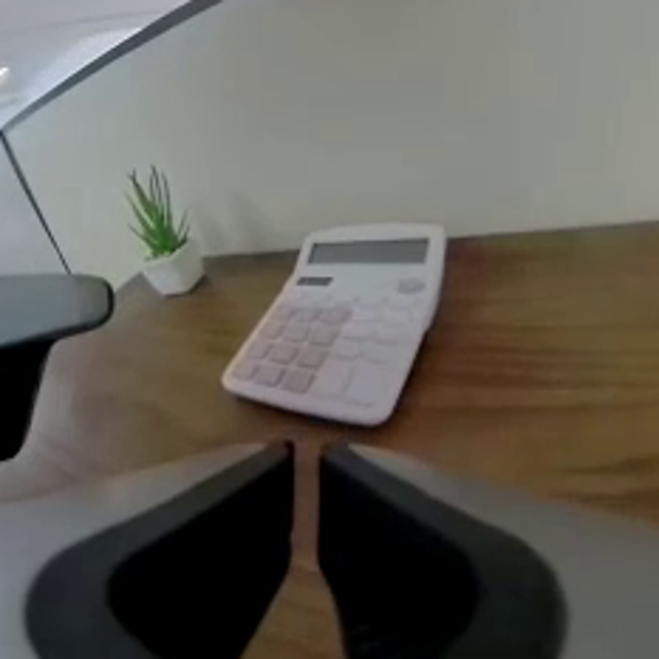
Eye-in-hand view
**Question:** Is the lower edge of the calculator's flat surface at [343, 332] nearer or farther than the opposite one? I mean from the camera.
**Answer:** nearer

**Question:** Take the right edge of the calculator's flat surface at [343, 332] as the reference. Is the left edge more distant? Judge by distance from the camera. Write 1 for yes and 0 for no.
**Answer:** 1

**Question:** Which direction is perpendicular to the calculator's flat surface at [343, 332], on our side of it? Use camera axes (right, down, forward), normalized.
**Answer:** x=-0.38, y=-0.60, z=-0.71

